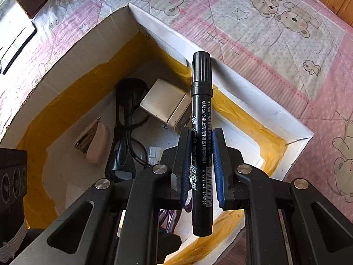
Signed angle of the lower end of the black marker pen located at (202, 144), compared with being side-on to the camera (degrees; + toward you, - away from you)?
3
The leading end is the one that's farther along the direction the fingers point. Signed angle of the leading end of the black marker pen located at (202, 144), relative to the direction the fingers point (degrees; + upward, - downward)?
54
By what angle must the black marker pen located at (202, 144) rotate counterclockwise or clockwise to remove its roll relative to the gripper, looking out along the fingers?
0°.
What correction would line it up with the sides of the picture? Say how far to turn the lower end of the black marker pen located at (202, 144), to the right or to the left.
0°.
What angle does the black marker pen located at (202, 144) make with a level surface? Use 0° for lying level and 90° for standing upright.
5°.
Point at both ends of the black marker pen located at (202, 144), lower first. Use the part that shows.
(202, 236) and (202, 51)
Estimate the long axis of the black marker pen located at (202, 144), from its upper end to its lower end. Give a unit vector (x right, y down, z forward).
(-0.03, 0.99, -0.10)
